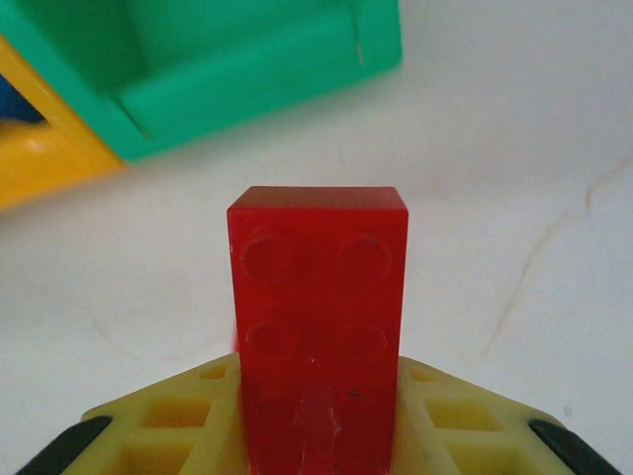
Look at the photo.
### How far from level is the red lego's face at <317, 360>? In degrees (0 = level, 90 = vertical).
11 degrees.

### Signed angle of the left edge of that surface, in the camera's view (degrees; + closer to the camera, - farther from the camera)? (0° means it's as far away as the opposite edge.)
-4

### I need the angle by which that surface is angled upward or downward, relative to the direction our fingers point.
11 degrees up.

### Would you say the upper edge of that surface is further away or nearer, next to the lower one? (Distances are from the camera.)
Nearer.

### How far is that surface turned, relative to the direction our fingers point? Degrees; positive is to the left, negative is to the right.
4

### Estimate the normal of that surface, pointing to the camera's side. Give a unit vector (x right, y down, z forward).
[-0.07, 0.26, -0.96]

